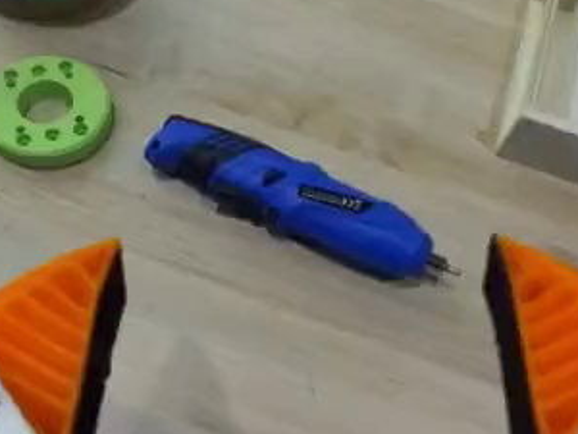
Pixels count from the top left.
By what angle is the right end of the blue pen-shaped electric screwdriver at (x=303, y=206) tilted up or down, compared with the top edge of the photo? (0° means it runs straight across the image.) 25° down
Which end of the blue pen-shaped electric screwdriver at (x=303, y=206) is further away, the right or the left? Left
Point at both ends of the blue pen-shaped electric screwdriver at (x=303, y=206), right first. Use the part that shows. (x=455, y=277) and (x=152, y=135)
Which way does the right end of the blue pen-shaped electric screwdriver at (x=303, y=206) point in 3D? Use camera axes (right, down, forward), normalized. [0.89, 0.42, -0.15]
